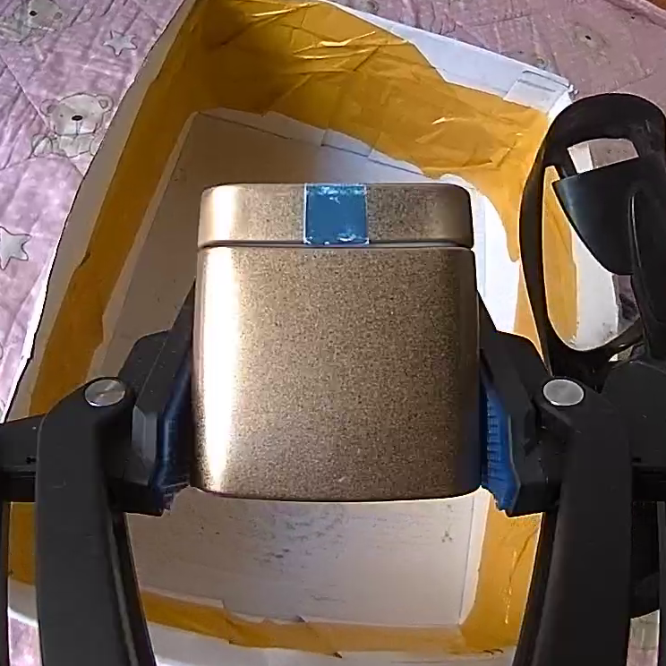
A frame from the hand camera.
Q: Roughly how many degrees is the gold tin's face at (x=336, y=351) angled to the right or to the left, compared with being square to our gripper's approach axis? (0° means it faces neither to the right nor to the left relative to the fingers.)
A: 0°.
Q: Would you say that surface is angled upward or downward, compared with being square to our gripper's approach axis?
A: Upward.
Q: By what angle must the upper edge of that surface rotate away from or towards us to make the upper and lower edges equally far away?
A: Turn it away from us by 2°.
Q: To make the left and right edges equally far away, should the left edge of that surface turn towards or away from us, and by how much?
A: Turn it away from us by 1°.
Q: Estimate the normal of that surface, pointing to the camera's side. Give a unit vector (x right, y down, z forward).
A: x=0.01, y=0.00, z=-1.00
